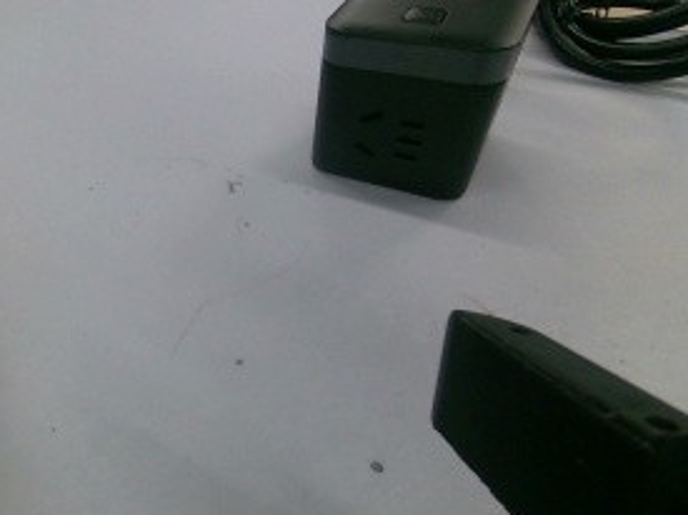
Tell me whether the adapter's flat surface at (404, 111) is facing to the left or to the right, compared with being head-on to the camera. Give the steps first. Normal (right, down, forward): (-0.30, 0.60, -0.74)
Result: Left.
